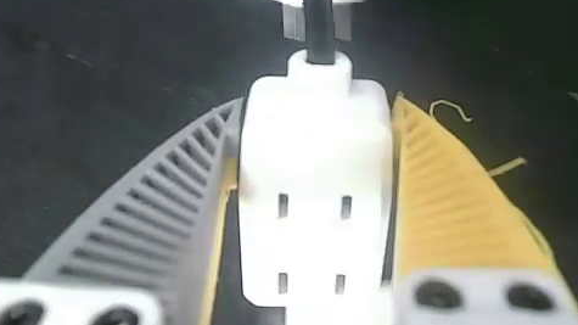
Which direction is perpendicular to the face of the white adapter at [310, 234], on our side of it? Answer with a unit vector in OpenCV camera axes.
[-0.04, 0.60, -0.80]
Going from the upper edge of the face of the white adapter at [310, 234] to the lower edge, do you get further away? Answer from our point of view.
yep
